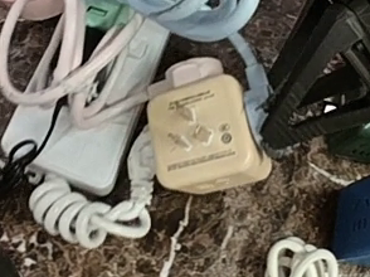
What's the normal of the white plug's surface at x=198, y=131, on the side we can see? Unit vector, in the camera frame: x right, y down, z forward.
[-0.32, -0.15, -0.93]
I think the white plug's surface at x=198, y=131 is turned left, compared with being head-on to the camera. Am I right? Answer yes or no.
Yes
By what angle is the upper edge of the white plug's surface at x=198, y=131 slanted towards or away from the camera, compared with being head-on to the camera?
10° away
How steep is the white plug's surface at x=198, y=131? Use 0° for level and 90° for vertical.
29°
